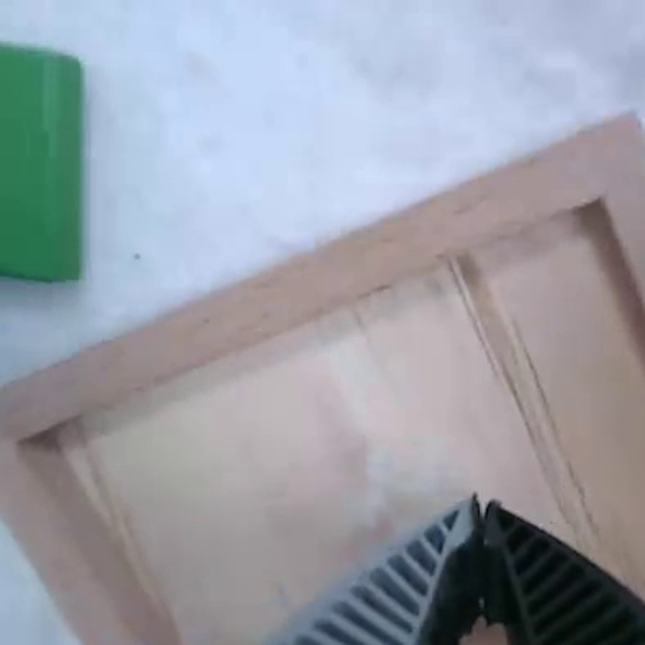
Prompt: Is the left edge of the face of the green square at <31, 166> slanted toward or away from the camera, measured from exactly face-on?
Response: Away

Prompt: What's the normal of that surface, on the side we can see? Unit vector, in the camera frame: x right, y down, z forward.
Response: [-0.25, 0.09, -0.96]

